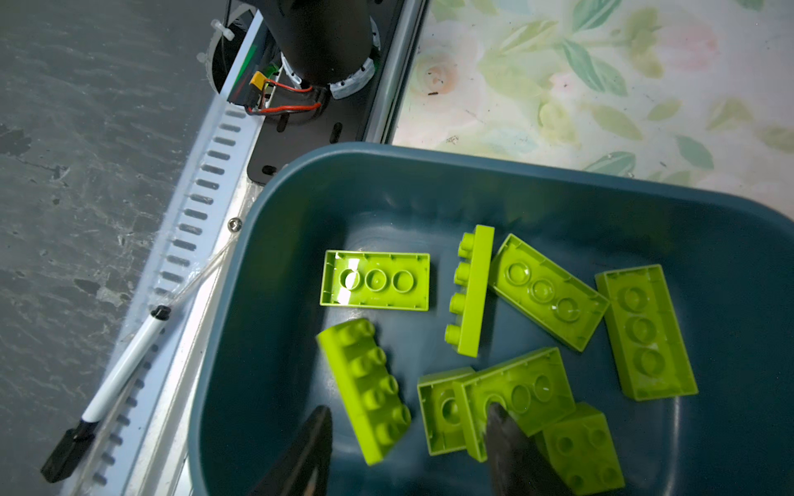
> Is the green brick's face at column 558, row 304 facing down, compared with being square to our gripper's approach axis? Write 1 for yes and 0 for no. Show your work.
Normal (right, down, forward): [-0.15, -0.21, -0.97]
Fingers: [0.01, -0.42, 0.91]
Result: 0
